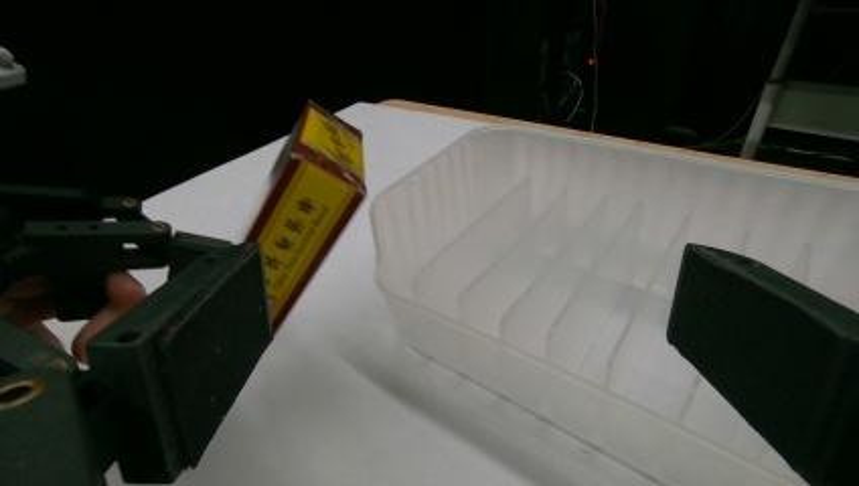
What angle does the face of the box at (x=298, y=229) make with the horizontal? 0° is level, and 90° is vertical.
85 degrees

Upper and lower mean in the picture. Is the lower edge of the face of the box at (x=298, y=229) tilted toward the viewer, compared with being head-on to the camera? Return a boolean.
false

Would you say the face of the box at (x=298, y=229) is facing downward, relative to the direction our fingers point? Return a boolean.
true

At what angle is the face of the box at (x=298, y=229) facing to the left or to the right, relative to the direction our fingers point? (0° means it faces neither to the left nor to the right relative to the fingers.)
to the right by 7 degrees

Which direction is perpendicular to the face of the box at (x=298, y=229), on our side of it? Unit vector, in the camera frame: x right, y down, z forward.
x=0.12, y=0.51, z=-0.85

